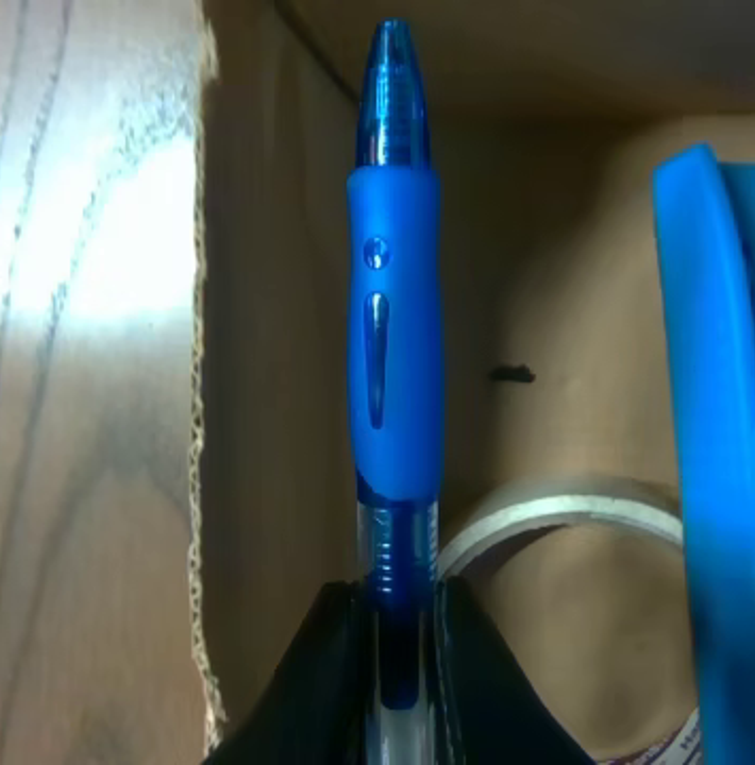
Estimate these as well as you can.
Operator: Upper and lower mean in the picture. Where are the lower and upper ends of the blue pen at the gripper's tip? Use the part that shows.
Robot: (397,710) and (393,20)
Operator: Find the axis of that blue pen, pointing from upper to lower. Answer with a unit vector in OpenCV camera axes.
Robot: x=0.01, y=0.99, z=0.12
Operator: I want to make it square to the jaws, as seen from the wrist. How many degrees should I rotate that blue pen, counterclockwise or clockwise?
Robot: Turn it 1° clockwise.
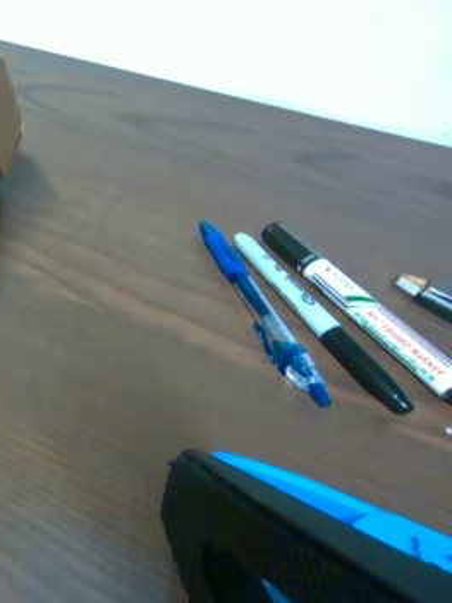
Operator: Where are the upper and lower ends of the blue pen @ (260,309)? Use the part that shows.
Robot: (203,221) and (322,408)
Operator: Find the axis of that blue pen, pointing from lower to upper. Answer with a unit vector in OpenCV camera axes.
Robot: x=-0.37, y=-0.72, z=0.59
